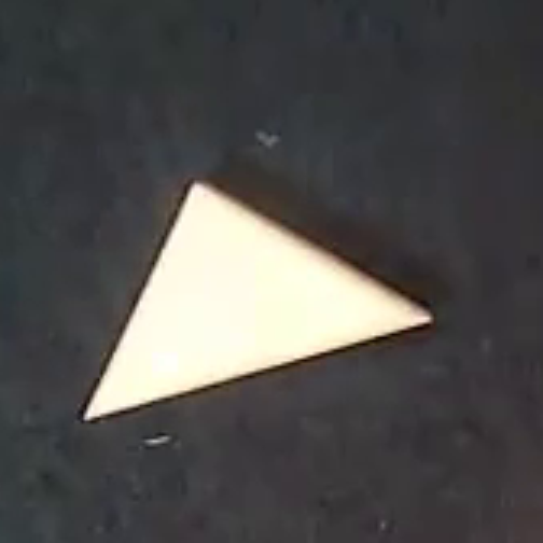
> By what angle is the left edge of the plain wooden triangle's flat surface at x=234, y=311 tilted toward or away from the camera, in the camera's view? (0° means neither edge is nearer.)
10° away.
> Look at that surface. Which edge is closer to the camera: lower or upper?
Upper.
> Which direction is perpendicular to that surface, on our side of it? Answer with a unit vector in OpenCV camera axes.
x=-0.14, y=0.19, z=-0.97
